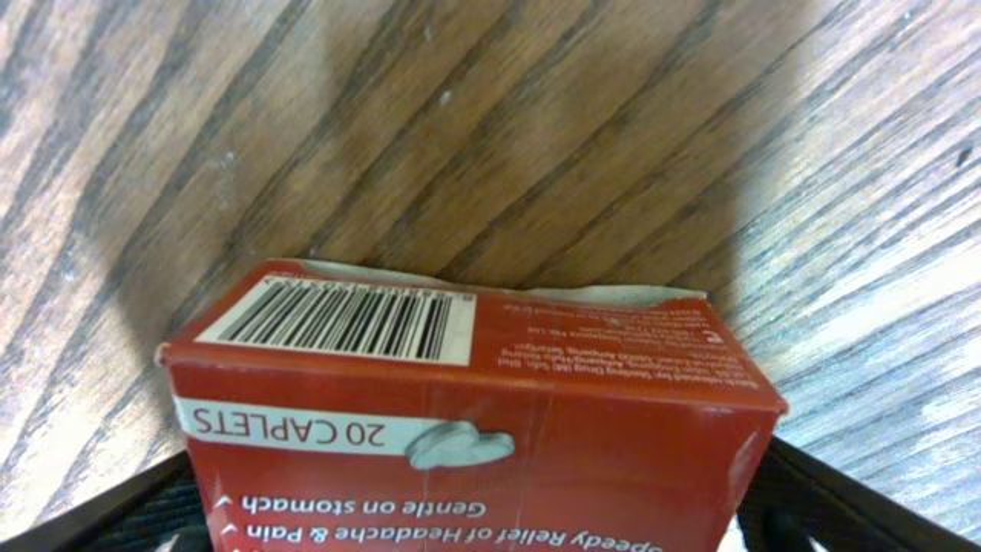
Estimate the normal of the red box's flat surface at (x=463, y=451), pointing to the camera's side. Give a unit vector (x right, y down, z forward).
x=0.02, y=0.41, z=-0.91
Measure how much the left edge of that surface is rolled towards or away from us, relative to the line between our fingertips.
towards by 1°
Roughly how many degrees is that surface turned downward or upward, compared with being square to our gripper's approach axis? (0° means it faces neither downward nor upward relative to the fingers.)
up by 1°
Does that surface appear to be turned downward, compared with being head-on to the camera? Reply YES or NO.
YES
